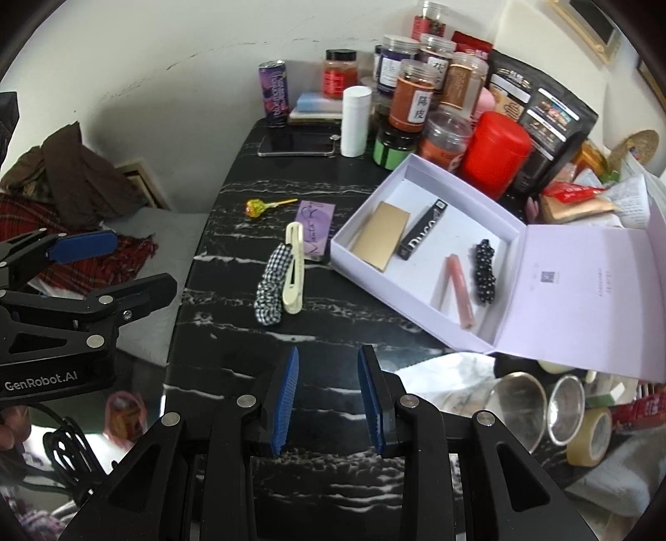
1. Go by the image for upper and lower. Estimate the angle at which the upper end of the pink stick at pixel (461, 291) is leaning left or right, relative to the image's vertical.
14 degrees left
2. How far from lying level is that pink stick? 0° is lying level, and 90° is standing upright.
25 degrees
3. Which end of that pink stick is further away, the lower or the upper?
upper
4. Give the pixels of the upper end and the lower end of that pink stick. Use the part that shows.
(451, 254) and (469, 328)
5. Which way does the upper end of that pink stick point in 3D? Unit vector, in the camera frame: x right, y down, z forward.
[0.21, -0.59, 0.78]
